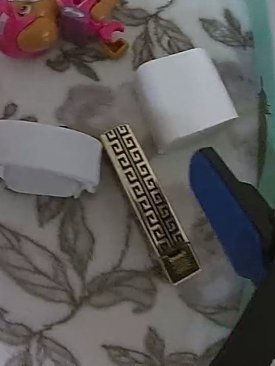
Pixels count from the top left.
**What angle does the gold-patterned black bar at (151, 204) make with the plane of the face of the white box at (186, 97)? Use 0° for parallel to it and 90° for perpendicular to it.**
1°

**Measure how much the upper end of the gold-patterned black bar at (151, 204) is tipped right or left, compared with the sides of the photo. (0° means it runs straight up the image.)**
27° left

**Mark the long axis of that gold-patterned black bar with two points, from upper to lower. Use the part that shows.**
(112, 128) and (188, 278)

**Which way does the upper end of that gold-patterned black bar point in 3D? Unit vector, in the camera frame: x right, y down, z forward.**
[-0.45, -0.89, 0.06]

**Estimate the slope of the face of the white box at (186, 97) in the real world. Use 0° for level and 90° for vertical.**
3°

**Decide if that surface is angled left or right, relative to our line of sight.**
Right

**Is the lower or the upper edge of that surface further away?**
Upper

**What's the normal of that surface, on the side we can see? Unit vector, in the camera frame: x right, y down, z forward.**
[0.08, -0.13, -0.99]

